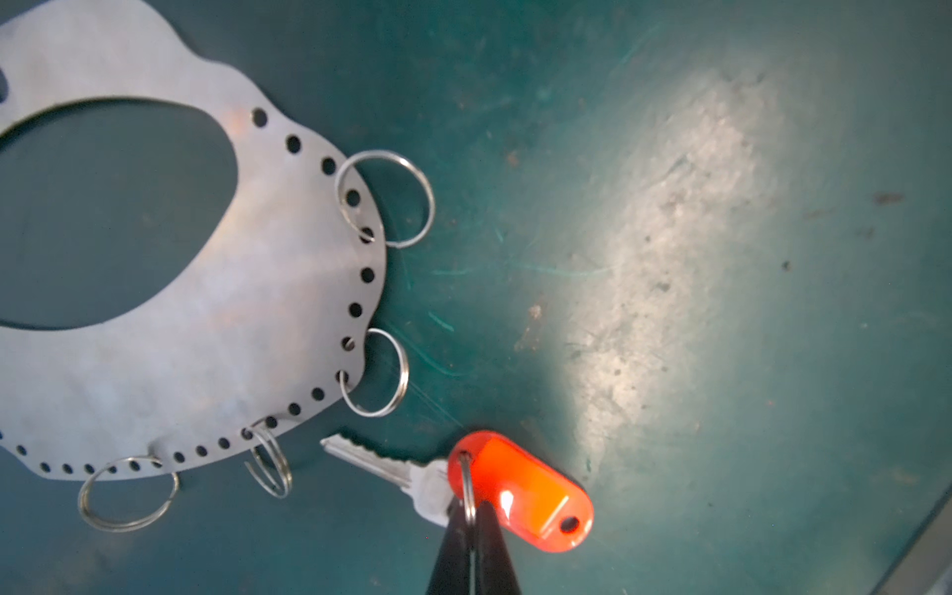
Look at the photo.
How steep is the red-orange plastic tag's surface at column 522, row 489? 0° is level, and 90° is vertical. 11°
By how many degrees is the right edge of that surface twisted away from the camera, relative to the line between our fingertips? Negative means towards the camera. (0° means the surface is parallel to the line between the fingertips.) -5
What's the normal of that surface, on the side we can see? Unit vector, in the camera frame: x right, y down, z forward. x=-0.05, y=0.00, z=-1.00
